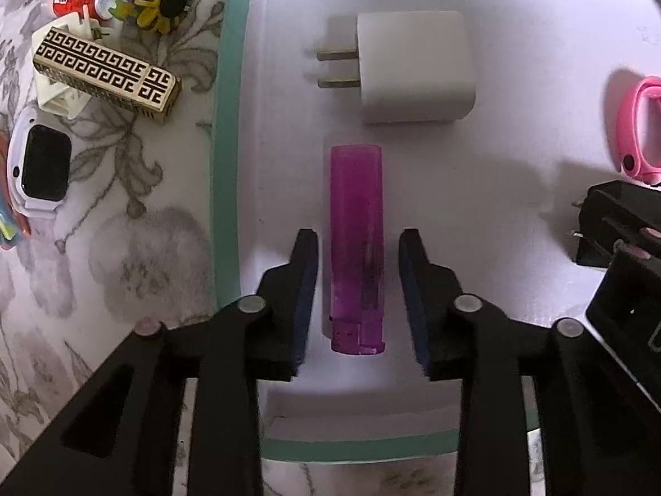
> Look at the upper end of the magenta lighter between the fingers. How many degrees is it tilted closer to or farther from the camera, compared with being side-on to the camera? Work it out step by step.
Ends: upper (356, 144); lower (356, 355)
Axis, lower to upper (right, down, forward): x=0.01, y=-1.00, z=-0.01
Result: 1 degree closer to the camera.
